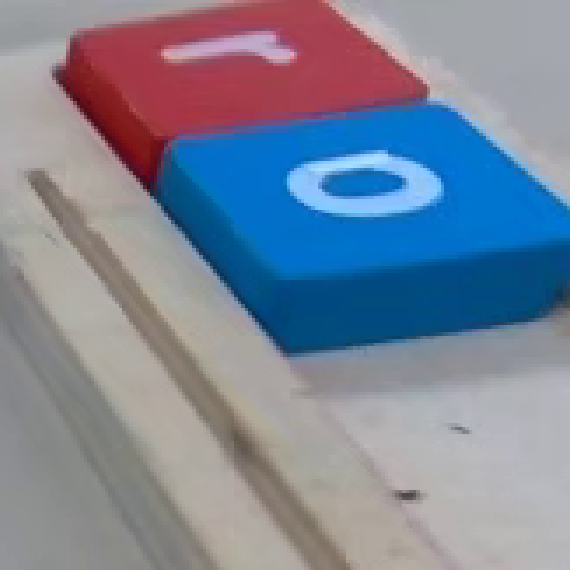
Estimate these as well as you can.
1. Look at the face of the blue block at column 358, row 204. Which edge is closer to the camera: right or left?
Left
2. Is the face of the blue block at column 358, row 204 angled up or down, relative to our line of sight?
Up
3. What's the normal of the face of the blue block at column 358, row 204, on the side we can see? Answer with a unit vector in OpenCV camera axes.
x=0.21, y=-0.84, z=-0.49
